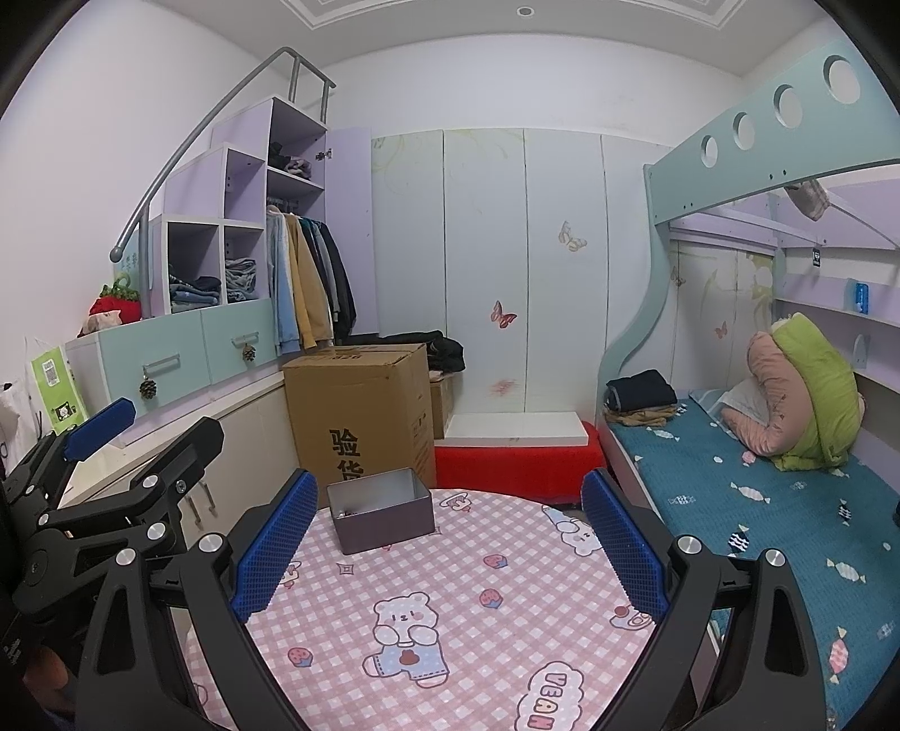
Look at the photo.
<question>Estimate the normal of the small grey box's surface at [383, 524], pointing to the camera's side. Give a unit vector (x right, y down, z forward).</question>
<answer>[0.41, 0.17, -0.89]</answer>
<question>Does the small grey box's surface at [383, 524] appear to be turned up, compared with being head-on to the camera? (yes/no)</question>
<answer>No</answer>
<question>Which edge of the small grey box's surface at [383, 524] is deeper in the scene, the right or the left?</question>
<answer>The right edge</answer>
